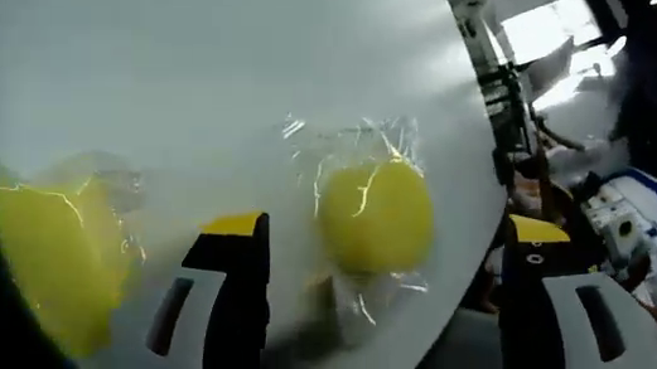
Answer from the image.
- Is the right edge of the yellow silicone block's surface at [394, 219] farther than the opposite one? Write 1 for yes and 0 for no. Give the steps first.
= Normal (right, down, forward): (0.51, -0.01, -0.86)
Result: 1
